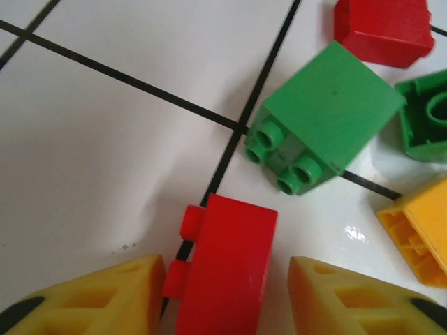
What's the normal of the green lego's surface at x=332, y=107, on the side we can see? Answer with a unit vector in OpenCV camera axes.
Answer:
x=0.10, y=-0.30, z=-0.95
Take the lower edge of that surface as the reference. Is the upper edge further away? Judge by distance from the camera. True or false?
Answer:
true
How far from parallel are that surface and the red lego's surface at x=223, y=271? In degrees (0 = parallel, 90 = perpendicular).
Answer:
9°
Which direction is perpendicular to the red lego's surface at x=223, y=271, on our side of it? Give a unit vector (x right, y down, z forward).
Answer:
x=-0.03, y=-0.22, z=-0.97
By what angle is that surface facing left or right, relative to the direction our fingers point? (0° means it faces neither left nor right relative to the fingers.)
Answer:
2° left
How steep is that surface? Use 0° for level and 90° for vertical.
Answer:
10°
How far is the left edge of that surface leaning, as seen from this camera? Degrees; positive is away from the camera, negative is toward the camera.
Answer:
2
